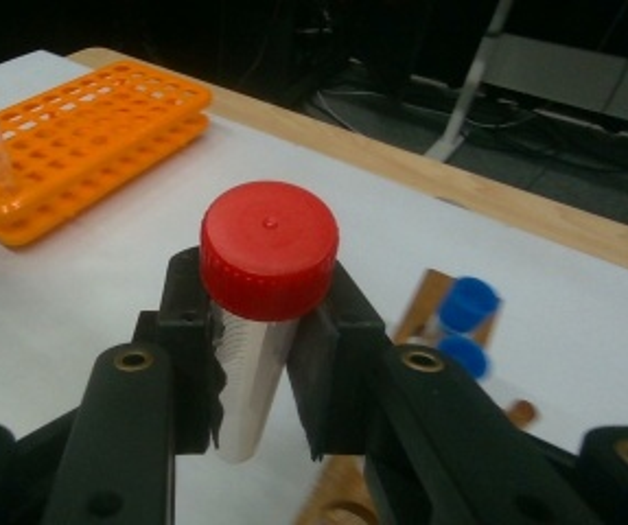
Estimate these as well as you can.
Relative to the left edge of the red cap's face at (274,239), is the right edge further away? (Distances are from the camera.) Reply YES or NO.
YES
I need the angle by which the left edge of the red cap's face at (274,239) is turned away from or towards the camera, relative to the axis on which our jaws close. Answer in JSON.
{"direction": "towards", "degrees": 2}
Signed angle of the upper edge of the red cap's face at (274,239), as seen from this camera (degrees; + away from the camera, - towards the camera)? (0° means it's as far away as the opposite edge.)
35
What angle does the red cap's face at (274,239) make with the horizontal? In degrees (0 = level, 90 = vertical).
14 degrees
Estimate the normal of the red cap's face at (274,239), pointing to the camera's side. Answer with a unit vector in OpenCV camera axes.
(0.23, -0.52, -0.82)
